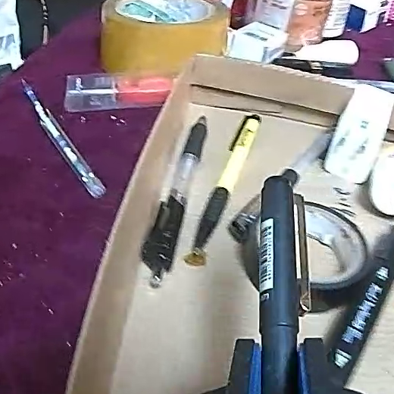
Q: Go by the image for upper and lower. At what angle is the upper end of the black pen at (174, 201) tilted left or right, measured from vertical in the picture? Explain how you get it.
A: Ends: upper (203, 117); lower (149, 286)
Result: 18 deg right
